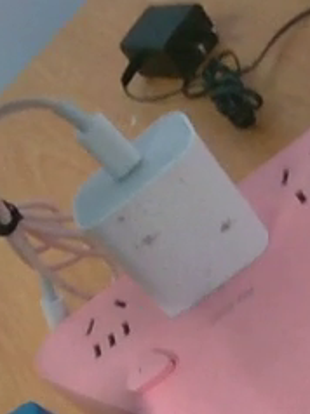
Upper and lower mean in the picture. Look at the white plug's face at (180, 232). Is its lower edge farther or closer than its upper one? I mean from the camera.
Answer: farther
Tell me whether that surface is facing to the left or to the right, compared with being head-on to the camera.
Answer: right
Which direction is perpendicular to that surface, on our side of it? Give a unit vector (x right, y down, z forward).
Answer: [0.20, 0.44, -0.88]
